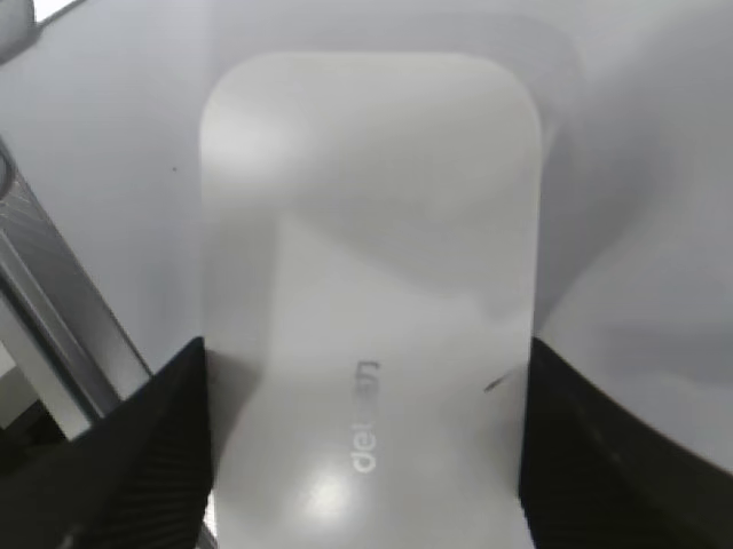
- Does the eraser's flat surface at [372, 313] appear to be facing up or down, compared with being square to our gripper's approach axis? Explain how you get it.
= Normal (right, down, forward): (-0.06, 0.29, -0.96)
Fingers: (-0.02, -0.45, 0.89)
Result: Up.
